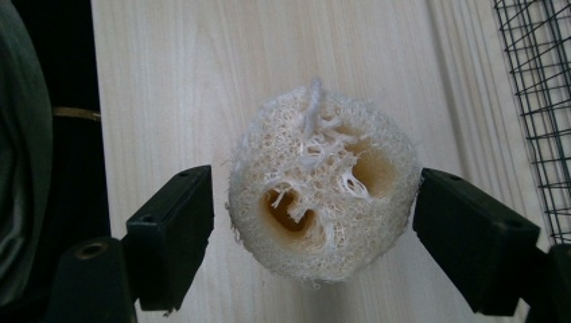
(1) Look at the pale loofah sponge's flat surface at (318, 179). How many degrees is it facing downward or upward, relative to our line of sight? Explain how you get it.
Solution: Normal (right, down, forward): (-0.02, 0.00, -1.00)
Result: 3 degrees downward.
